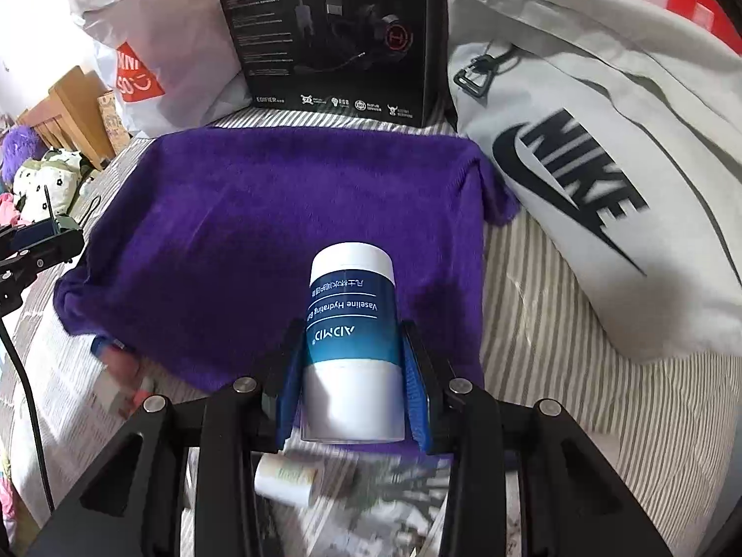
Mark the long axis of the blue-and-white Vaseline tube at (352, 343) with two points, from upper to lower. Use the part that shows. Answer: (352, 242) and (351, 443)
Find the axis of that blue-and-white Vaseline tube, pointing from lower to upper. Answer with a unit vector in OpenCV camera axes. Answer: [-0.03, -0.86, 0.50]
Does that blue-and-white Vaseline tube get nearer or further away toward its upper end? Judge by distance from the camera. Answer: further away
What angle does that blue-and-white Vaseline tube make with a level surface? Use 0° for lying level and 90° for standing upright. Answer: 4°
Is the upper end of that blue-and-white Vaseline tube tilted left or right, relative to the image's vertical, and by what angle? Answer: 0°
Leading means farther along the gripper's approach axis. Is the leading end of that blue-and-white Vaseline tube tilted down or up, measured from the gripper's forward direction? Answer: up
